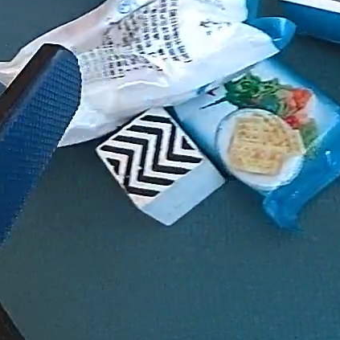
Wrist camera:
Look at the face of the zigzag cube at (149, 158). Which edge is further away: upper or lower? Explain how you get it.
Normal (right, down, forward): (-0.30, -0.30, -0.90)
Result: upper
